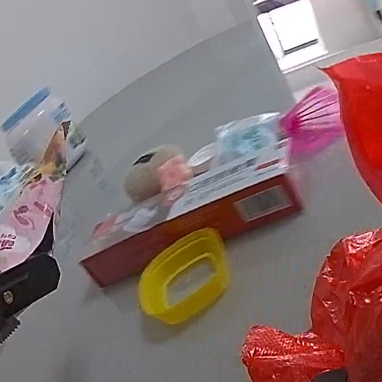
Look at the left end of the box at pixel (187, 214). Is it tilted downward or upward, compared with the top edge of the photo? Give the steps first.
Ends: left (81, 263); right (297, 169)
Result: downward
